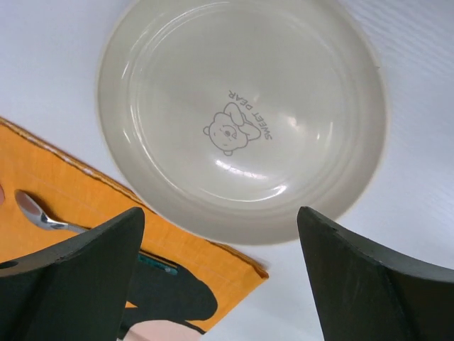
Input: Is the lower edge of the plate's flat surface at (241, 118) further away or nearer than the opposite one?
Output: Further away.
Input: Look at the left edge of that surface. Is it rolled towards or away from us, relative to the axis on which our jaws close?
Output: Away.
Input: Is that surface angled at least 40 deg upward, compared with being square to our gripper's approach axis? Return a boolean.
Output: False
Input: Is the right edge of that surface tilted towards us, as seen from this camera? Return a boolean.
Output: True
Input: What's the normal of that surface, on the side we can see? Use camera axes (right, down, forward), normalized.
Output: (-0.24, 0.51, -0.83)
